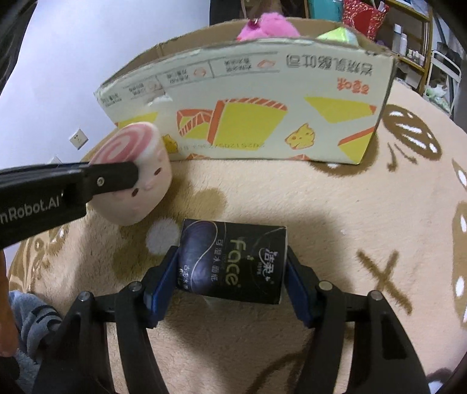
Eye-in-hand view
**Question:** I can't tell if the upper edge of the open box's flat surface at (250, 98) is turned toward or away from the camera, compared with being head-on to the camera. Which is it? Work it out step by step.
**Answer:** Normal (right, down, forward): (-0.16, 0.89, -0.44)
Result: toward the camera

